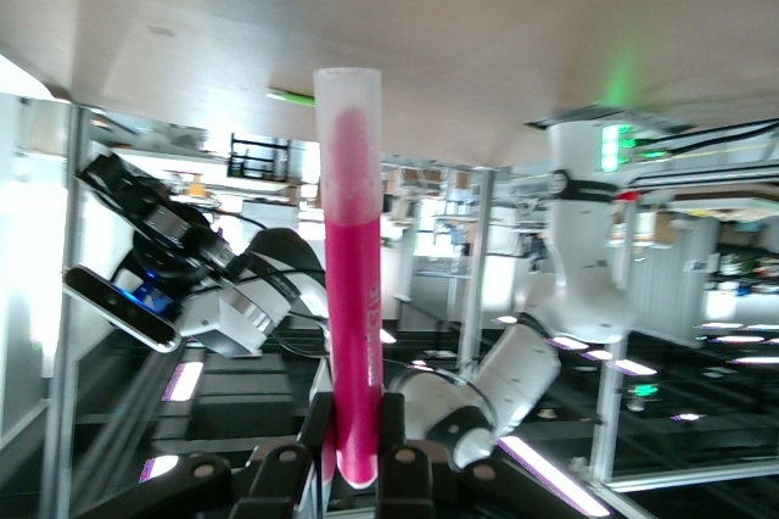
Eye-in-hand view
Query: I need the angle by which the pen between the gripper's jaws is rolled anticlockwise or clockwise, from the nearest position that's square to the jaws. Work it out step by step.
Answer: Ends: lower 357,488; upper 353,67
Axis, upper to lower (right, down, forward): x=-0.02, y=0.92, z=0.39
Fingers: x=0.00, y=-0.14, z=0.99
Result: 2° clockwise
